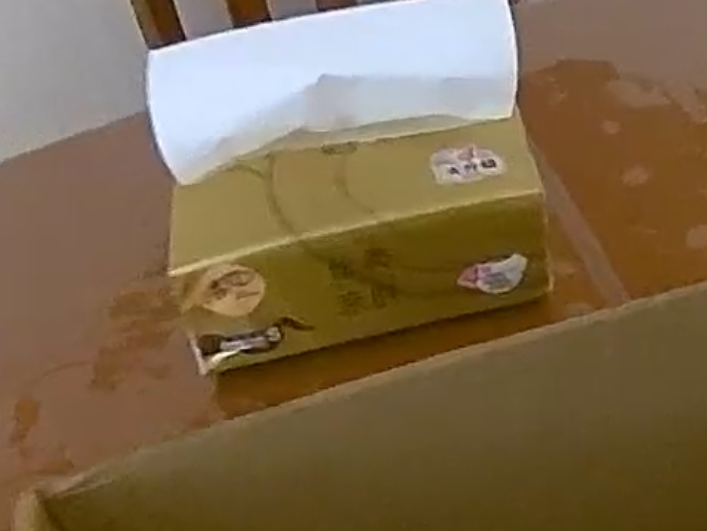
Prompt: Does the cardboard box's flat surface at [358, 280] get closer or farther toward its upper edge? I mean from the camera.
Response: Closer.

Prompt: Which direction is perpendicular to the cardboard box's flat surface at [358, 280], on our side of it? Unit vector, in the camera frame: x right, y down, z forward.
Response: x=0.09, y=0.58, z=-0.81

